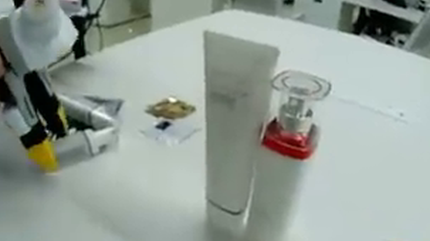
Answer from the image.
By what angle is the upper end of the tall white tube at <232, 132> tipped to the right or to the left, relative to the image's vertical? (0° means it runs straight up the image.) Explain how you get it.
Ends: upper <241, 34>; lower <223, 230>
Result: To the right by 5 degrees

